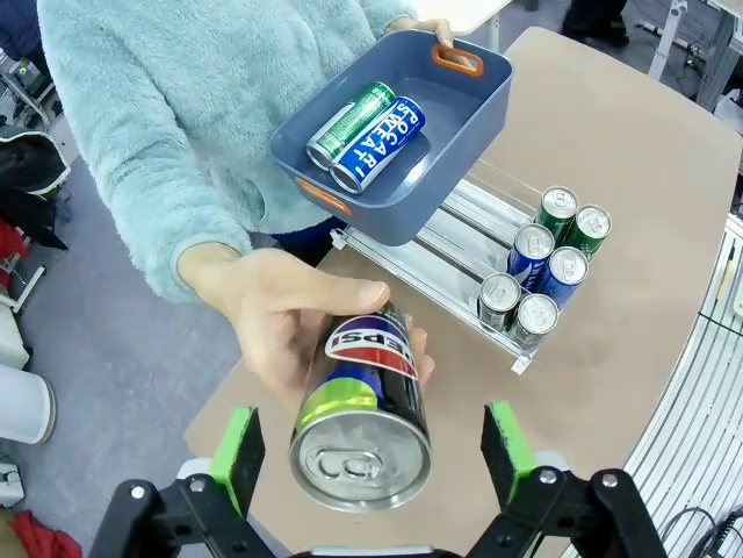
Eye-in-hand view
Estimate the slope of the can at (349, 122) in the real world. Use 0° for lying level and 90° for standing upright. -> 0°.
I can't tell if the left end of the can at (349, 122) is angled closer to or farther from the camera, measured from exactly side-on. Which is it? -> Closer.
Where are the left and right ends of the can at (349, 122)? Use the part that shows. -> (311, 159) and (388, 86)
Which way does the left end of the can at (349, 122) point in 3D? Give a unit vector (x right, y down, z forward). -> x=-0.65, y=0.74, z=-0.16
